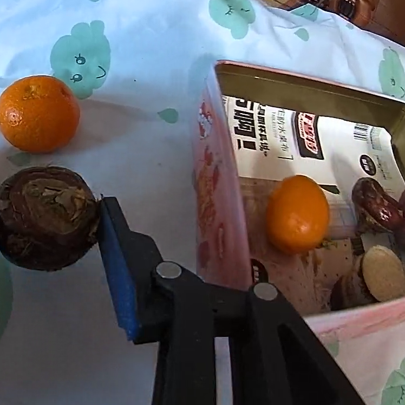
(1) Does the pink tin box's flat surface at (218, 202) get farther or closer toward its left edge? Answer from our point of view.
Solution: farther
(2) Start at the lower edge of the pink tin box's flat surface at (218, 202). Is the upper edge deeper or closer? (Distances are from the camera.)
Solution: deeper
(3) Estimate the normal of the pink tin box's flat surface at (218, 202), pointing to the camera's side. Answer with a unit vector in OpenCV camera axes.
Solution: (-0.94, -0.12, -0.31)
